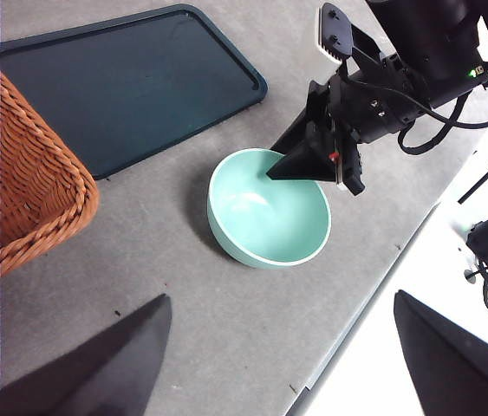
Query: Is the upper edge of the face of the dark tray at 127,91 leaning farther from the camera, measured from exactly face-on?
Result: Yep.
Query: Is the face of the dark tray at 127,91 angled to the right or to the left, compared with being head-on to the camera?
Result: Right.
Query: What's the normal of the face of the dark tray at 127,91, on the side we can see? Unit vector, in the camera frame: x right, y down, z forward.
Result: (0.36, -0.47, -0.81)
